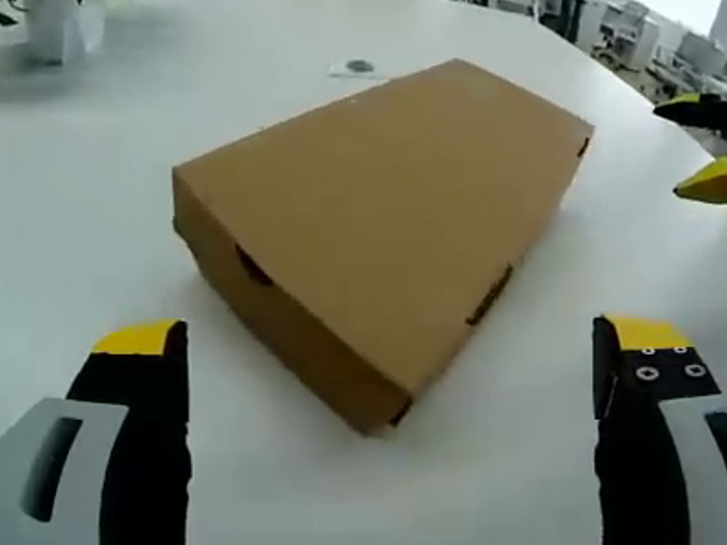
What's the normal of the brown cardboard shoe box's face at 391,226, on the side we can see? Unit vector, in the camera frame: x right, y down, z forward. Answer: [0.14, -0.59, -0.80]
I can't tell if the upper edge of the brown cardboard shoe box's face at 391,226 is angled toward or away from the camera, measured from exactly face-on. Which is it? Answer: Away
